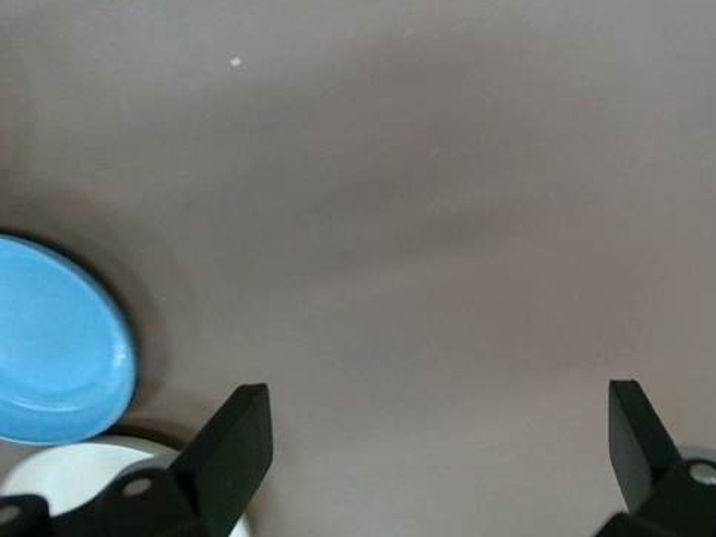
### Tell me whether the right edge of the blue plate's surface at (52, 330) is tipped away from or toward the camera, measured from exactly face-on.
toward the camera

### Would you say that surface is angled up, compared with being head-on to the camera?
no

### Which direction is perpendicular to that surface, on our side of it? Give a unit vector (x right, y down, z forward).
x=-0.25, y=0.50, z=-0.83

